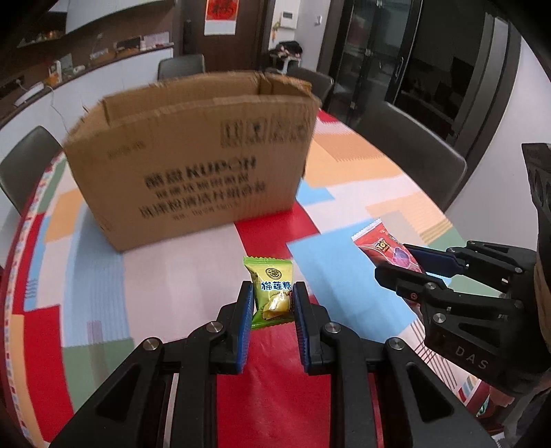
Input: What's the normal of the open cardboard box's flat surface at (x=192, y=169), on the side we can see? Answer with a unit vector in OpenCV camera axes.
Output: x=0.39, y=0.74, z=-0.54
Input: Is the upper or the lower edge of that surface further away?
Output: Lower
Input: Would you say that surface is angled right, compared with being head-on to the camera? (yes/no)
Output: Yes
